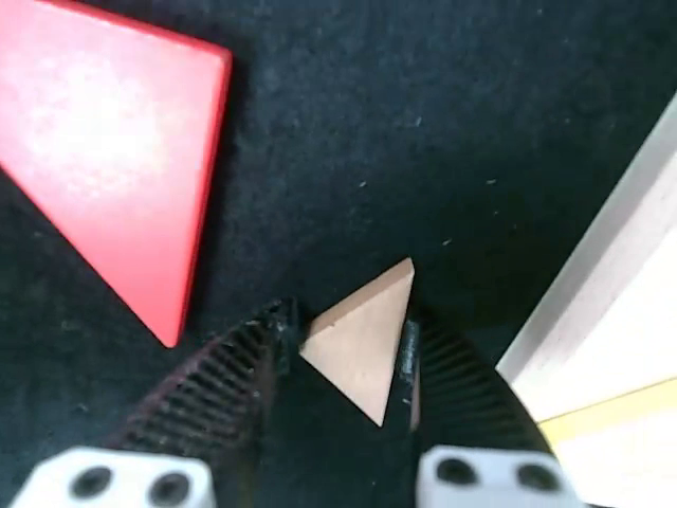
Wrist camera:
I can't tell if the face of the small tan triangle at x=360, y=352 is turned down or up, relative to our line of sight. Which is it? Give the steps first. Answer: Normal (right, down, forward): [0.03, 0.54, -0.84]
Result: down
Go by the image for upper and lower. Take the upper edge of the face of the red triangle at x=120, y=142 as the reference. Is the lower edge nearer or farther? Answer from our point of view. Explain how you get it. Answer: Normal (right, down, forward): [-0.04, 0.49, -0.87]
Result: farther
